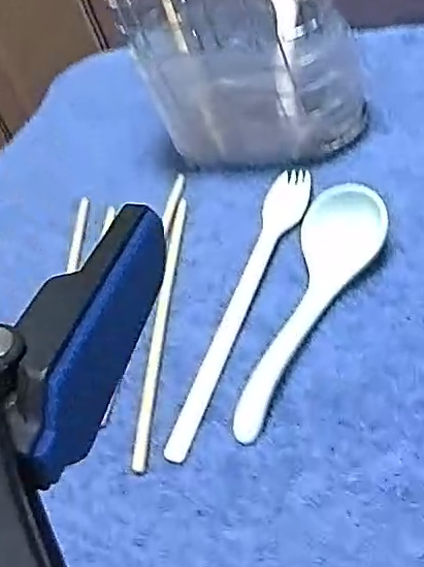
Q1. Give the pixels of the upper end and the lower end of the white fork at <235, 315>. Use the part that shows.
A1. <300, 167> and <170, 461>

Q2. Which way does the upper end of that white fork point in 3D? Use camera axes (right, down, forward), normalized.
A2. (0.39, -0.79, 0.47)

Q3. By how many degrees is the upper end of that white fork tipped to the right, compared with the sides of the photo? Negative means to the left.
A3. 24

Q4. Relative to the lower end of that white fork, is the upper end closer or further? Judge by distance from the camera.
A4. Further

